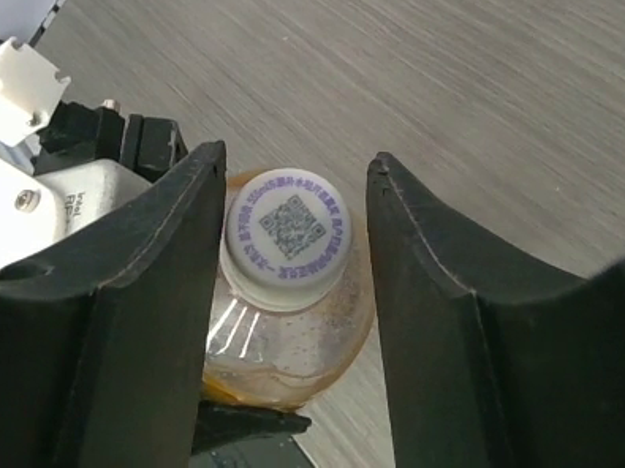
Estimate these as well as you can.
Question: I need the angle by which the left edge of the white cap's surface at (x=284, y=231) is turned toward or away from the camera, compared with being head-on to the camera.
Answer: 5 deg toward

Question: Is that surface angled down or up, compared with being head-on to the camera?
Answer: up

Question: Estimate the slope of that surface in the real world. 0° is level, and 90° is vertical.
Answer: 38 deg

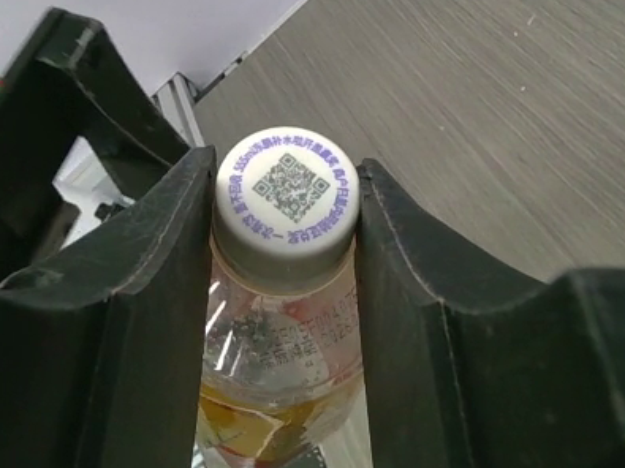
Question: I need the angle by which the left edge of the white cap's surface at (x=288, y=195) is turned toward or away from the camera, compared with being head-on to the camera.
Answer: 2 deg toward

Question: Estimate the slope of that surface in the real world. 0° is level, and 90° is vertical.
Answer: 39 deg

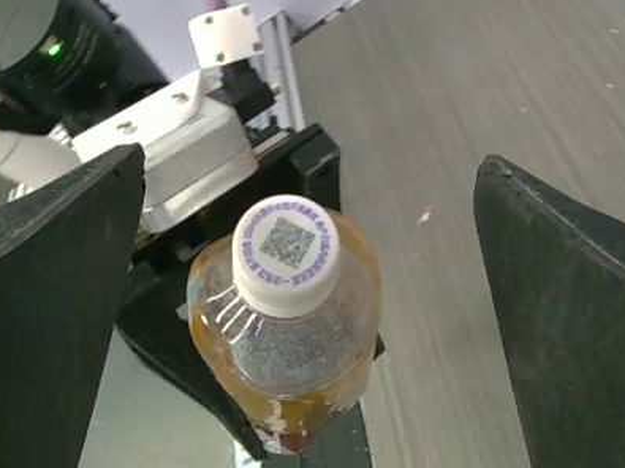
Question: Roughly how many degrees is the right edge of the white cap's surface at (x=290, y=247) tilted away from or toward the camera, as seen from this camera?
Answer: 3 deg toward

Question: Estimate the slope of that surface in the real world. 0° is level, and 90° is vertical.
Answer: 36 deg

